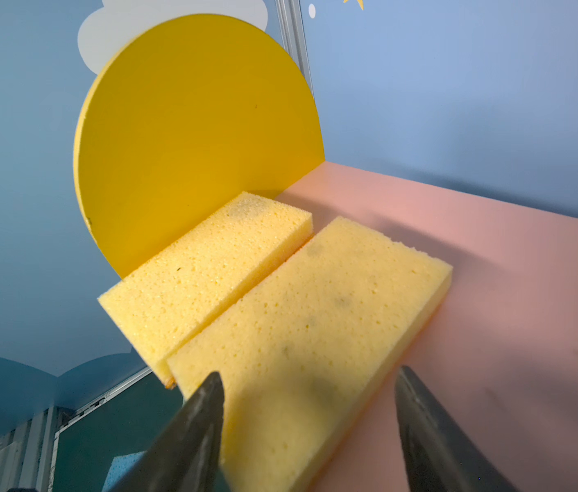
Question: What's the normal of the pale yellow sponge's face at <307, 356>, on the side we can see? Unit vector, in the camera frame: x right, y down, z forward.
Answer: [-0.21, -0.71, -0.67]

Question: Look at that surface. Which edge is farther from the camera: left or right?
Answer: Left.

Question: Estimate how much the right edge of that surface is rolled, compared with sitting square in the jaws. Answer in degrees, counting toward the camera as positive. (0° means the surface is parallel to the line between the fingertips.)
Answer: 11

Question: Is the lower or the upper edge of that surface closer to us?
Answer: Lower.

